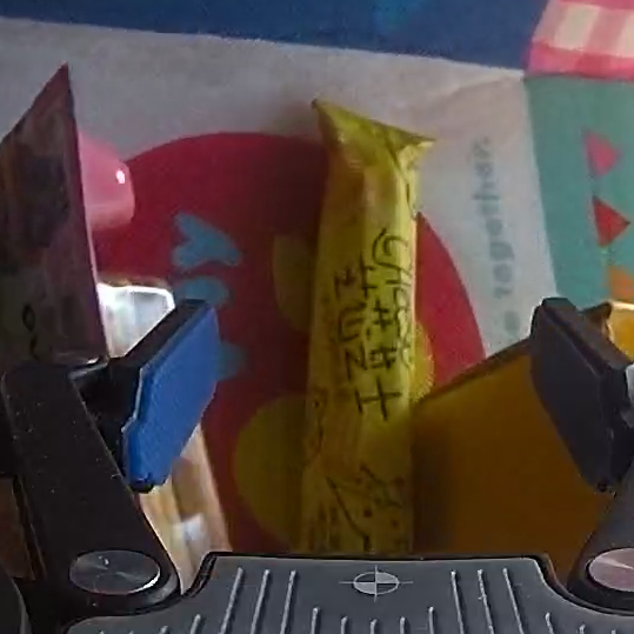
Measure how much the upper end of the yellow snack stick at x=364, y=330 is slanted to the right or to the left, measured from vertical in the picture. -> 3 deg right
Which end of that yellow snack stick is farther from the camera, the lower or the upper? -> Upper
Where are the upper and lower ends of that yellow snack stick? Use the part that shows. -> x=374, y=104 and x=354, y=554
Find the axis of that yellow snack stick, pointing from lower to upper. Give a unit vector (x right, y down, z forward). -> x=0.06, y=-0.97, z=0.23
